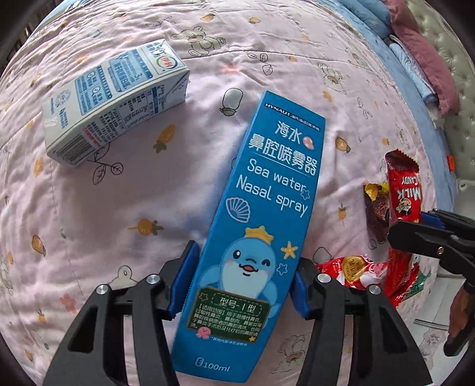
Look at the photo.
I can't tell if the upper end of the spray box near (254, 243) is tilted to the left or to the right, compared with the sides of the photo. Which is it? right
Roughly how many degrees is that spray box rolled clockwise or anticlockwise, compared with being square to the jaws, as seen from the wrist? clockwise by 20 degrees
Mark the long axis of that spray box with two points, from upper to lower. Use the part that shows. (293, 96) and (202, 381)
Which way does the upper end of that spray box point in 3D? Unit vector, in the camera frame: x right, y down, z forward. (0.31, -0.91, 0.27)
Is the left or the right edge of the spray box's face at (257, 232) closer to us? left
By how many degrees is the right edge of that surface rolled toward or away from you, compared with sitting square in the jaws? away by 8 degrees
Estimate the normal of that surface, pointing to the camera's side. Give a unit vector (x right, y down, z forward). (0.15, -0.22, -0.96)
